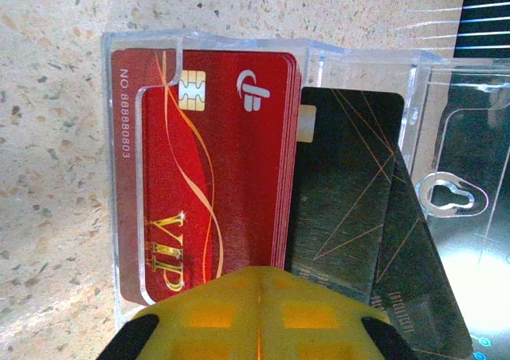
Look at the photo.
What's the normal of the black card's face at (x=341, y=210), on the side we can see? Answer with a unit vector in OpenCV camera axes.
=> [-0.24, 0.24, -0.94]
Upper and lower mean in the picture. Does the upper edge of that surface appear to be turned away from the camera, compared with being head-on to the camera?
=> No.
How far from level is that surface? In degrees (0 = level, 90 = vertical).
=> 63°.
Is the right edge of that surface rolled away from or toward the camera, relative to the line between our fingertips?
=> Toward.
